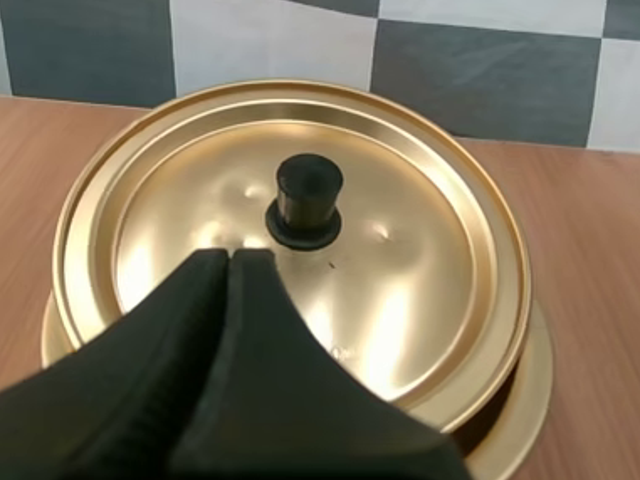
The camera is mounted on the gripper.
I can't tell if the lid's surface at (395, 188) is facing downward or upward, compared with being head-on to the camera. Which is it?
up
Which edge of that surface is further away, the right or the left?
right
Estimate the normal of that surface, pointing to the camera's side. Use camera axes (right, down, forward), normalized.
(0.10, -0.65, -0.75)
